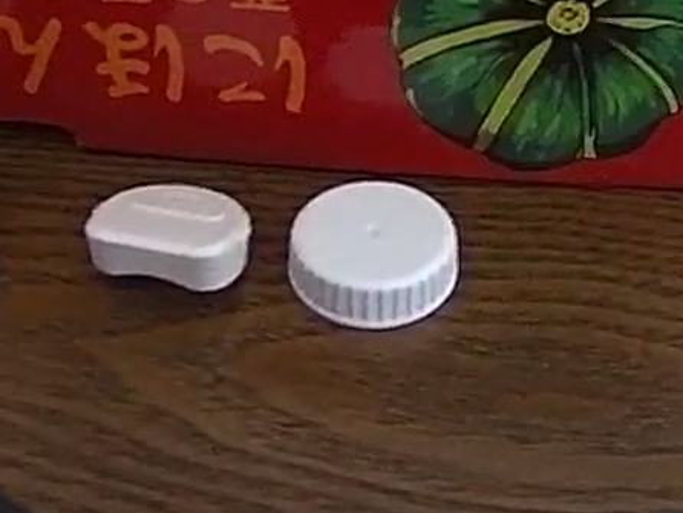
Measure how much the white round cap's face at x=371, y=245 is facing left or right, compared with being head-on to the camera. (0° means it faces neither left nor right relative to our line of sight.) 0°.
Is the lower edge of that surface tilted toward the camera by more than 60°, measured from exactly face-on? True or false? False.
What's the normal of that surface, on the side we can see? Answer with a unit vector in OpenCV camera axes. (-0.01, -0.69, -0.72)
